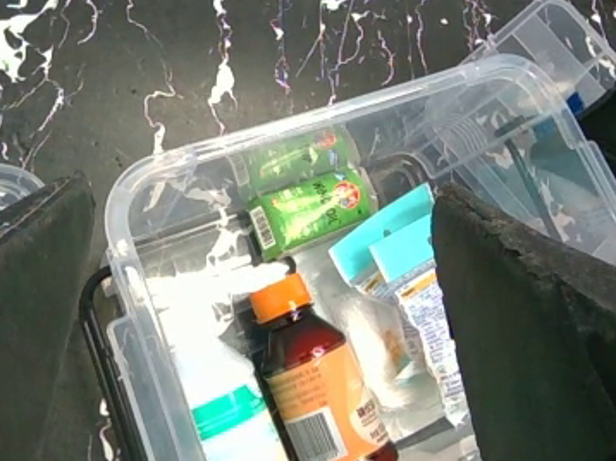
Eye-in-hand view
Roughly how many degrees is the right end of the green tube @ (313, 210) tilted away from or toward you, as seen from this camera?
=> 19° away from me
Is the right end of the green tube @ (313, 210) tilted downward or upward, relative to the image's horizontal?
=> upward
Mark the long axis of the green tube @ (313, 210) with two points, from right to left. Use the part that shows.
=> (372, 187) and (254, 234)
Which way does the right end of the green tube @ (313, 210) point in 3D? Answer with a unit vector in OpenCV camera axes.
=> [0.88, -0.36, 0.30]
